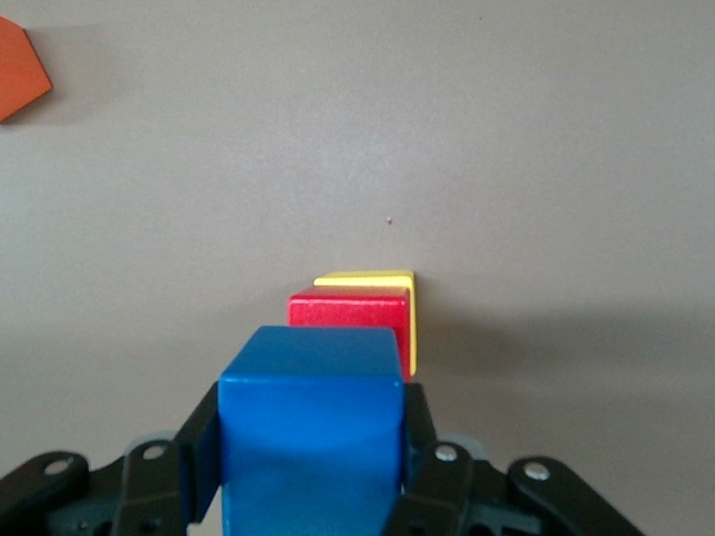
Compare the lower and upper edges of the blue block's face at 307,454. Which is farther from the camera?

Lower

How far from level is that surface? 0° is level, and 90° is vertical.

5°

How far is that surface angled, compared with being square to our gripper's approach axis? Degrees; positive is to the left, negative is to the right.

3

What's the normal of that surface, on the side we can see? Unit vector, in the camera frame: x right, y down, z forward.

[-0.04, 0.08, -1.00]

